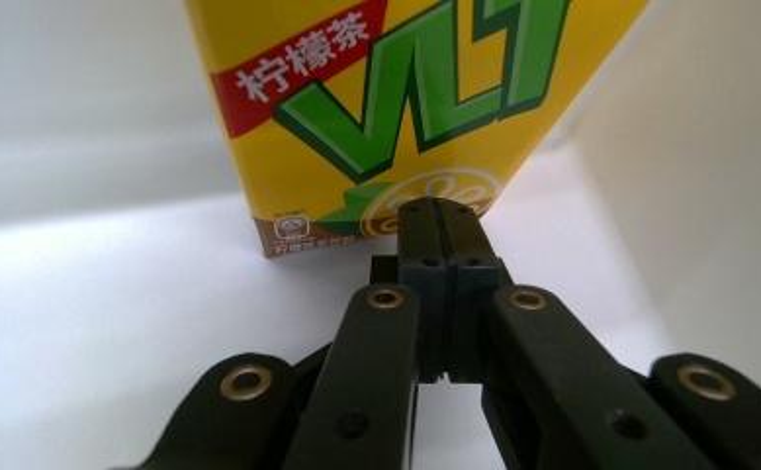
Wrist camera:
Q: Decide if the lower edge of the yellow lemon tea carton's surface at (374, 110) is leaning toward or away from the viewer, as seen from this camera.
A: Away
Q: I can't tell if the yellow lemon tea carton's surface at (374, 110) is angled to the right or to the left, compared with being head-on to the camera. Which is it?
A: Right
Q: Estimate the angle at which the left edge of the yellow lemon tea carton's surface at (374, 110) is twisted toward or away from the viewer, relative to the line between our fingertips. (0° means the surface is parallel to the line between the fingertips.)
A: Toward by 15 deg
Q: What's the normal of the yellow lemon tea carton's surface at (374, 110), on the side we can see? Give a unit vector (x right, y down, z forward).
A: x=0.23, y=0.89, z=-0.40
